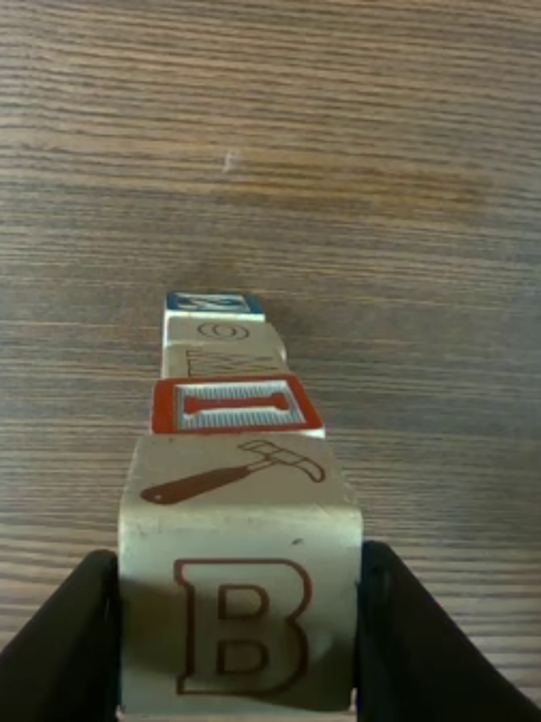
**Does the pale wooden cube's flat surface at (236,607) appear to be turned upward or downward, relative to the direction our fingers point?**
Up

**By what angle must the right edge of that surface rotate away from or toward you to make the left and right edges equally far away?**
Turn it 3 degrees toward me

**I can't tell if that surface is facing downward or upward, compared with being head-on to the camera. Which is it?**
Down

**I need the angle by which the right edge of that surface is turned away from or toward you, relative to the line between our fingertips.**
3 degrees away

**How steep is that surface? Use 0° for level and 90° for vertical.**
9 degrees

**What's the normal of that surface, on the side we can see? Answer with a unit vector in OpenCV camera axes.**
x=0.10, y=0.15, z=-0.98

